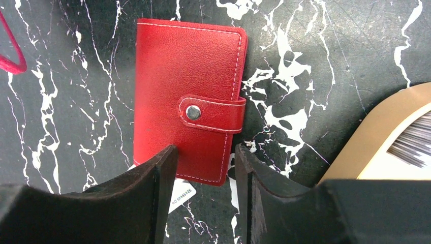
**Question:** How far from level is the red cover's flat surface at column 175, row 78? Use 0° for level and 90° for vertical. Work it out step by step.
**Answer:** Normal (right, down, forward): [-0.24, 0.26, -0.94]
Up: [-0.29, 0.24, -0.93]
Result: 3°

